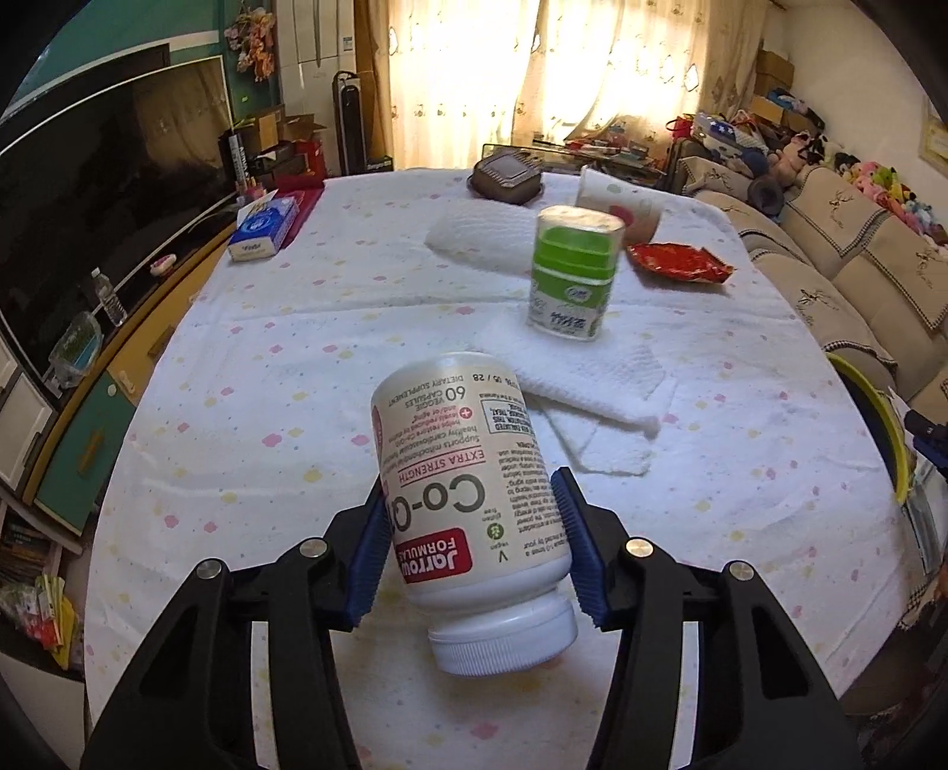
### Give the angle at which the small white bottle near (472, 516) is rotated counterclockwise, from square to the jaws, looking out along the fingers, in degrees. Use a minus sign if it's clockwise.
16

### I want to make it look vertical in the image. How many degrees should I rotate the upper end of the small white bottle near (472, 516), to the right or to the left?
Turn it to the right by 13 deg

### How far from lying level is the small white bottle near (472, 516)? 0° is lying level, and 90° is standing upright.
12 deg

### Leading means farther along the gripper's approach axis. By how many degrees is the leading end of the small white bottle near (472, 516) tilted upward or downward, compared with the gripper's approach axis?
Upward by 48 deg

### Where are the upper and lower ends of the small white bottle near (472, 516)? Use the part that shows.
(438, 355) and (510, 672)

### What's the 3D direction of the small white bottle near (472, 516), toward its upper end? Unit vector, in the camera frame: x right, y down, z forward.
x=-0.22, y=-0.87, z=0.44

